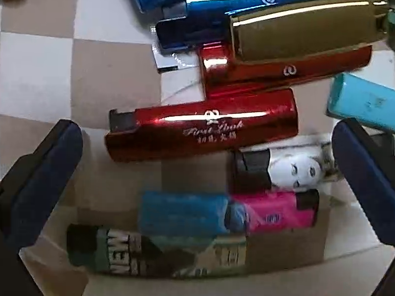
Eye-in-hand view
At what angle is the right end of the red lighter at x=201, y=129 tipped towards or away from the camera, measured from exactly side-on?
4° away
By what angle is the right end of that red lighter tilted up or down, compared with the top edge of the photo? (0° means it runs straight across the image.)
10° up
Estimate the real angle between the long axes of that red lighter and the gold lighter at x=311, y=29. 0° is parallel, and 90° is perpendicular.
3°
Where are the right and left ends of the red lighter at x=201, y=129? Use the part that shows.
x=296, y=109 and x=105, y=142
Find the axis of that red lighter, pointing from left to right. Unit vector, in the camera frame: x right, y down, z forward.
x=0.98, y=-0.17, z=0.03
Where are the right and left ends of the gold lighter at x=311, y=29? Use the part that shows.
x=390, y=17 and x=231, y=42
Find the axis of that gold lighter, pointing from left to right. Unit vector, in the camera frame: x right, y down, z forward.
x=0.99, y=-0.15, z=-0.01
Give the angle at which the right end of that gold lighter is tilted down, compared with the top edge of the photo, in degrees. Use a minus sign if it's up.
-9
